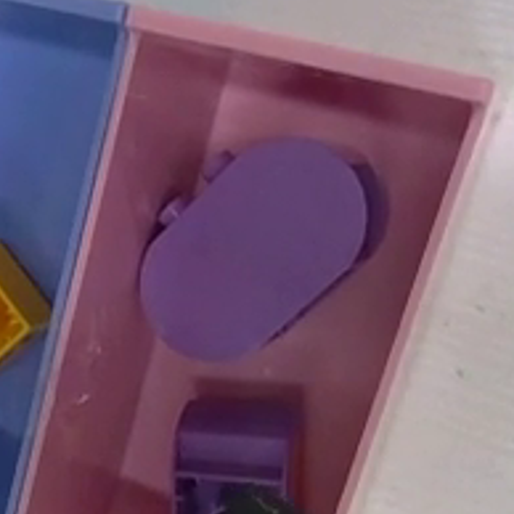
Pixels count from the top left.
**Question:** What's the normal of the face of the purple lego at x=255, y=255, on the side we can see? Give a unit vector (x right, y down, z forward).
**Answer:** [-0.24, 0.08, -0.97]

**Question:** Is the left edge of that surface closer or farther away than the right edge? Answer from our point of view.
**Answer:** farther away

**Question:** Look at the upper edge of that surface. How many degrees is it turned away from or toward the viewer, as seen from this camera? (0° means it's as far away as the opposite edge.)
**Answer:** 5° toward

